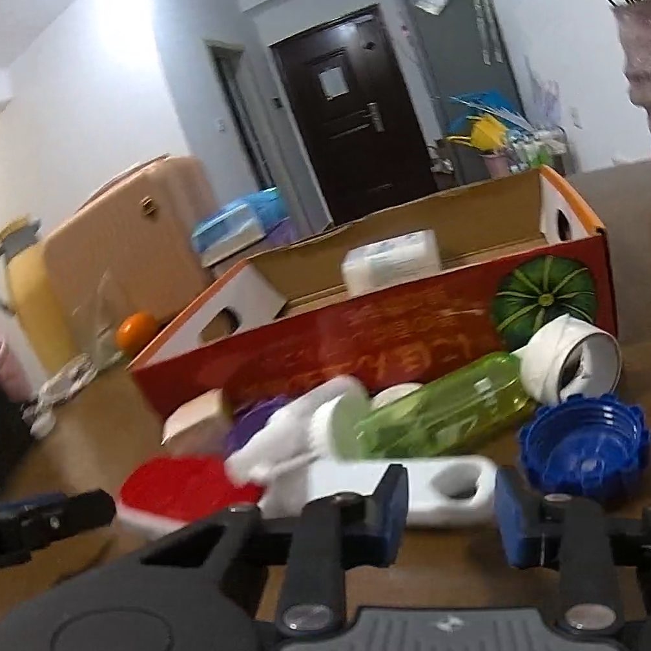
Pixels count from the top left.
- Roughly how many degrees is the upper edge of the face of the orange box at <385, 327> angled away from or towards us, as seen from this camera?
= Towards by 30 deg.
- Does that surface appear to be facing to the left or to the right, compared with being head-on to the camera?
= Left.
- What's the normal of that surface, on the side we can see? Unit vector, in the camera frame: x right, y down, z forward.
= x=-0.25, y=0.49, z=-0.84
